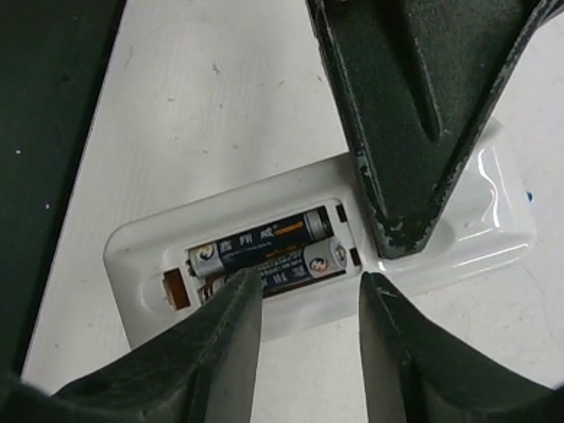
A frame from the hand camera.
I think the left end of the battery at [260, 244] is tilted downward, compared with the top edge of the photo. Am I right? Yes.
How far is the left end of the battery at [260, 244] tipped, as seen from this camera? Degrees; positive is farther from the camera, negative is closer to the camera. 11
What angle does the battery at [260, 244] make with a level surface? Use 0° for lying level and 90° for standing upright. 33 degrees.
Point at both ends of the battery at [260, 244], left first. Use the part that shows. [189, 268] and [329, 220]
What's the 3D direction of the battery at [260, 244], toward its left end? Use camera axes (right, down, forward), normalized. (-0.93, 0.33, 0.14)
